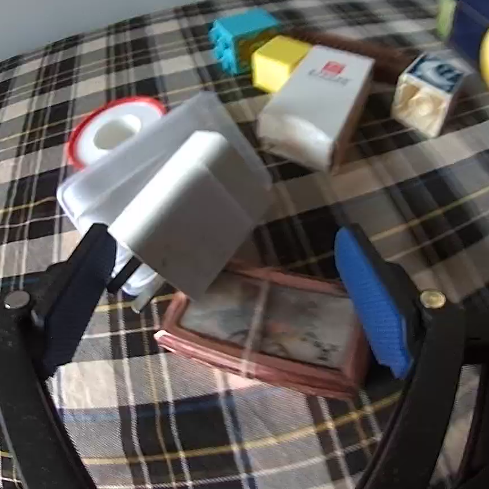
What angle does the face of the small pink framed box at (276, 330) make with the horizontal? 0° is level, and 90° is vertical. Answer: 1 deg
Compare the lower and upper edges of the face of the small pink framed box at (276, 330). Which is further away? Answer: The upper edge
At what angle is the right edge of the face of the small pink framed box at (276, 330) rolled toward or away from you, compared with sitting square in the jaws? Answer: Toward me by 6 deg
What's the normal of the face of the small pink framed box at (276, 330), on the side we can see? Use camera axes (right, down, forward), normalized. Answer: [-0.06, -0.48, -0.88]
